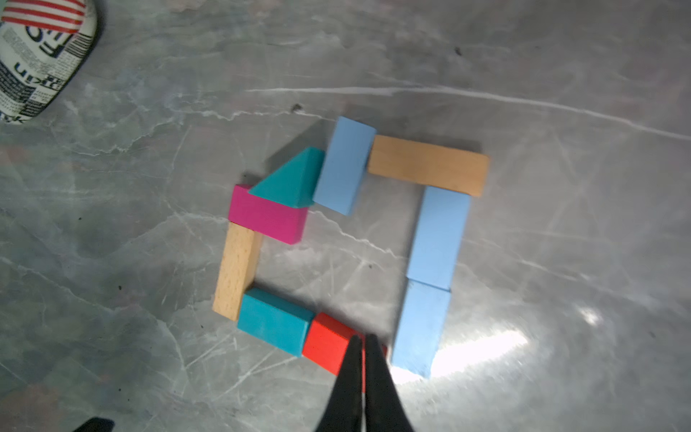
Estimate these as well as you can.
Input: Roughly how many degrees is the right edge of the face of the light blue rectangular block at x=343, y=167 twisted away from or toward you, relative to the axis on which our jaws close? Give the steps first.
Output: Normal (right, down, forward): [-0.24, 0.07, -0.97]
Line between the fingertips: [1.00, 0.01, -0.02]
Result: 12 degrees toward.
